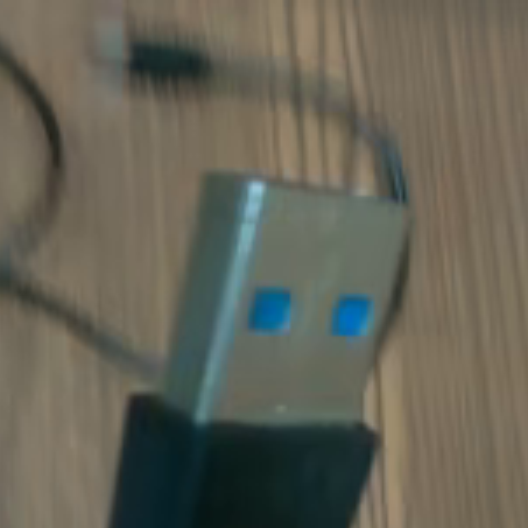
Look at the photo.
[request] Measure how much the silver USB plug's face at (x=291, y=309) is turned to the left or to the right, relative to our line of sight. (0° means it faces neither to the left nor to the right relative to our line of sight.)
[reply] 32 degrees to the right
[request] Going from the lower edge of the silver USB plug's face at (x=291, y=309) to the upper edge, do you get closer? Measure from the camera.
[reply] yes
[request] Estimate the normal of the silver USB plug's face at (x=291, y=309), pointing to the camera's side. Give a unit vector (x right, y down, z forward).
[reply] (0.49, 0.16, -0.85)
